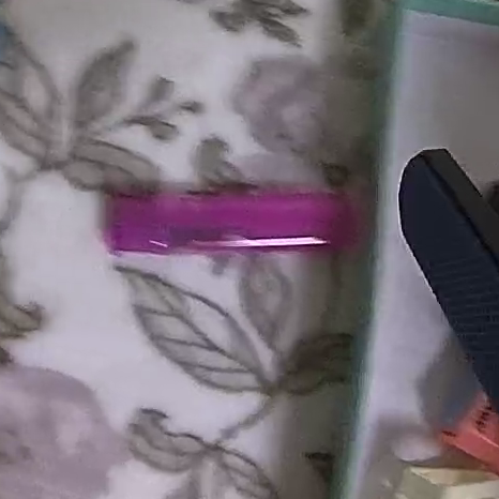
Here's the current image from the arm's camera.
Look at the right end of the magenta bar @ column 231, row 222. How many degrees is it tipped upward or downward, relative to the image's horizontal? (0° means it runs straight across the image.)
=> up by 2°
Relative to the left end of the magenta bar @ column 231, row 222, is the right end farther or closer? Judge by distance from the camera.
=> farther
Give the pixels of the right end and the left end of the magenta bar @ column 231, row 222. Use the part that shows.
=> column 358, row 215 and column 103, row 223
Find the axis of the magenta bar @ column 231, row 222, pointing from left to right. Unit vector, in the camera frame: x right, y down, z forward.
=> x=0.98, y=-0.03, z=0.19
